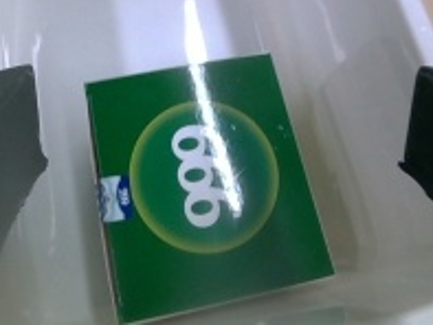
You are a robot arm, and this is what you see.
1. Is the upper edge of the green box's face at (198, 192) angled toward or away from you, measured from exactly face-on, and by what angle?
7° away from me
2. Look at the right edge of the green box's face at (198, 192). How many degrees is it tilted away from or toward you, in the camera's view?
4° away from me
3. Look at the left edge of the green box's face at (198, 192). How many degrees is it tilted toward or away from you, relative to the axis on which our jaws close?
2° toward me
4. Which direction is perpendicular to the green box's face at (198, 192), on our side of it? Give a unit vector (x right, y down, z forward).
(0.11, -0.18, -0.98)
